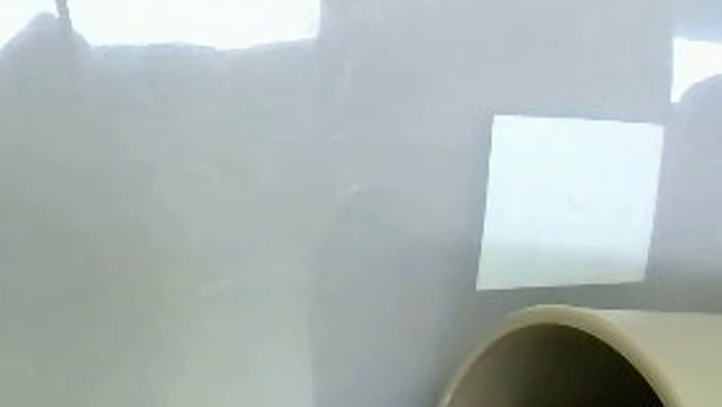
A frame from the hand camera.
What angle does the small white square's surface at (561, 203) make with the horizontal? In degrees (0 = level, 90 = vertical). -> 3 degrees
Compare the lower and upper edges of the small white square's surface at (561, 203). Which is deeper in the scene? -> lower
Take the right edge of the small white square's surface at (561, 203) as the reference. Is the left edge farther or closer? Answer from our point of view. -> closer
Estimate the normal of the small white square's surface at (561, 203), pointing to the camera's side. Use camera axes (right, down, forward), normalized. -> x=0.40, y=0.27, z=-0.87
